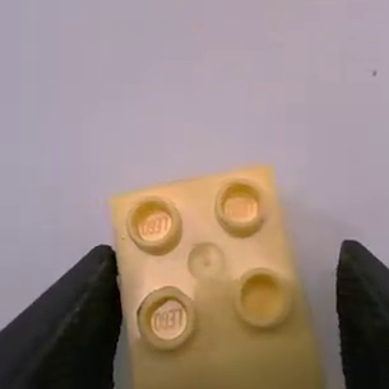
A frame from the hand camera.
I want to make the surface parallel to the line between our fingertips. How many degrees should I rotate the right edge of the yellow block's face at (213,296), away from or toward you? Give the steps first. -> Normal (right, down, forward): (-0.01, -0.23, -0.97)
Line between the fingertips: (1.00, 0.00, -0.07)
Result: turn it toward me by 3 deg
